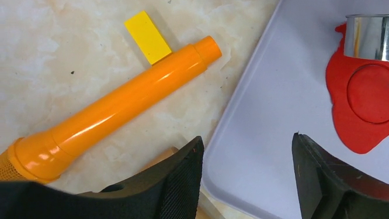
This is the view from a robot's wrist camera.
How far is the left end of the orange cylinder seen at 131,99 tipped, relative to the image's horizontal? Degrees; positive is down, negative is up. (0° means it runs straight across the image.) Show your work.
Ends: left 19,174; right 215,42
Result: 34
